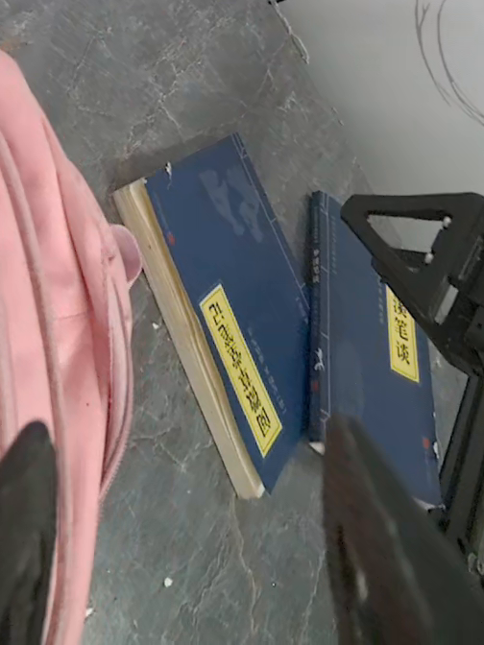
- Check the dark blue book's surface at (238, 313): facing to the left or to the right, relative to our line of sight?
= right
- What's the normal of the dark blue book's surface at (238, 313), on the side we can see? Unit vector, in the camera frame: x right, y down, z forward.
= x=0.77, y=-0.20, z=-0.61
